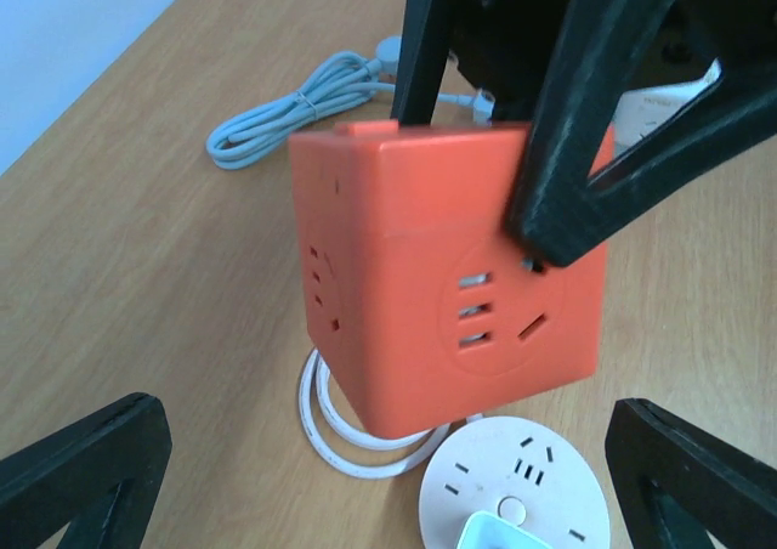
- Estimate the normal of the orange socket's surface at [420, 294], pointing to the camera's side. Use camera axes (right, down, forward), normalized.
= [0.36, 0.30, -0.88]
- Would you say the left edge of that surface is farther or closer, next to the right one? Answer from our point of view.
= closer
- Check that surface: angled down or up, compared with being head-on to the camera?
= down
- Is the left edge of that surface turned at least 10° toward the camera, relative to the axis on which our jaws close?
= yes
